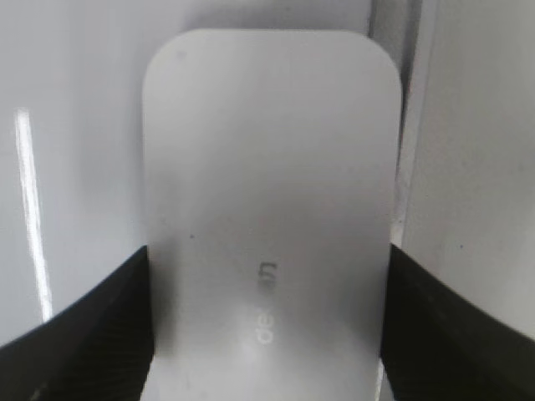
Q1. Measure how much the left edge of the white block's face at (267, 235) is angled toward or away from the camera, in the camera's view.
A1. 2° away.

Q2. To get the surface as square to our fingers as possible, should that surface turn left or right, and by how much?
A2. Turn it 3° right.

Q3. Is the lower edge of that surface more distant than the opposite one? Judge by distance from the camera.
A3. Yep.

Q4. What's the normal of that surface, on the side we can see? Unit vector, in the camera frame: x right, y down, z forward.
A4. [-0.03, 0.22, -0.97]

